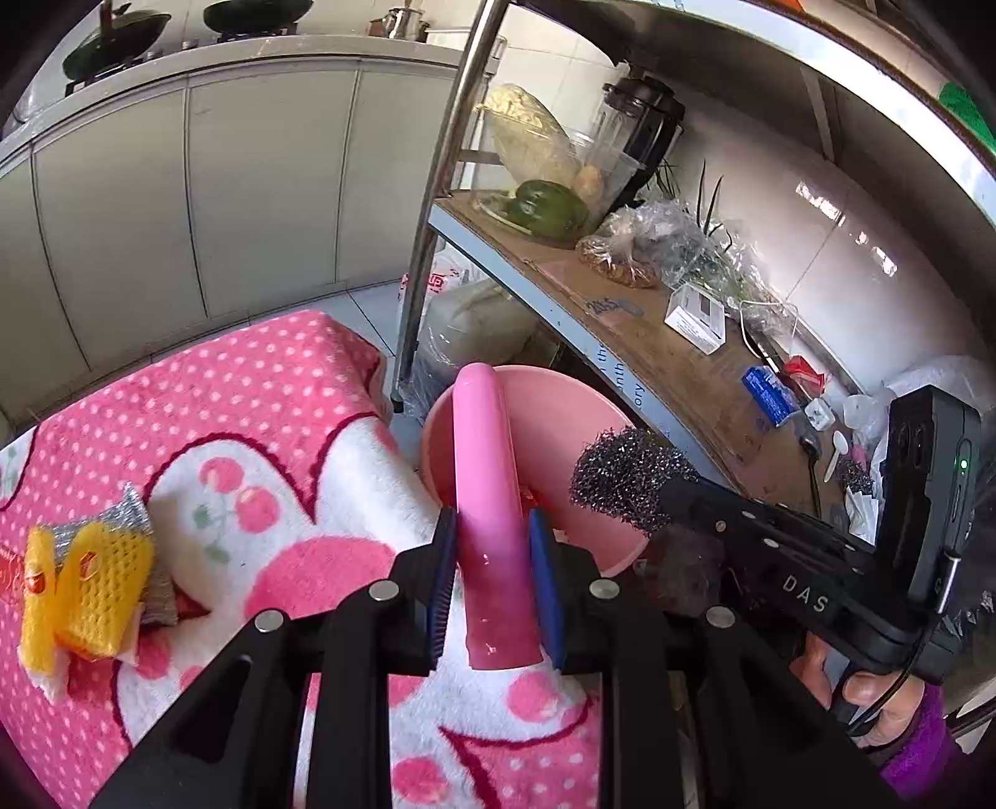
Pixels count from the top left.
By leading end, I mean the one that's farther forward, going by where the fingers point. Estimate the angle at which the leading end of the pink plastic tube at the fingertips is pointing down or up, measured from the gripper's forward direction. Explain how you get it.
Ends: upper 474,363; lower 508,668
Axis, lower to upper (right, down, forward): (-0.11, -0.83, 0.54)
Fingers: (-0.02, -0.22, 0.98)
Result: 44° up.
